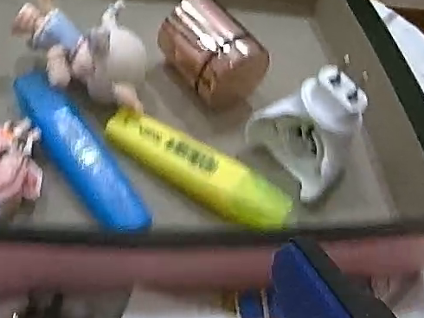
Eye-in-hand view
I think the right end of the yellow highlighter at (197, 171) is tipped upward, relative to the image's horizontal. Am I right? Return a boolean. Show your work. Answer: Ends: right (286, 224); left (107, 118)
Result: false
